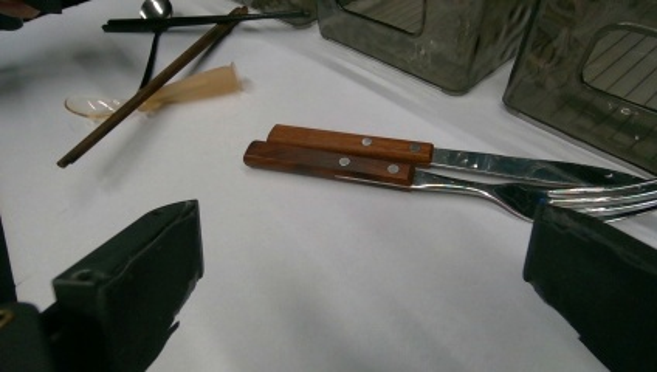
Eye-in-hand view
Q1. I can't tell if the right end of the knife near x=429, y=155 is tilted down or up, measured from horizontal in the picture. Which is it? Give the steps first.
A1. Ends: right x=642, y=186; left x=267, y=132
Result: down

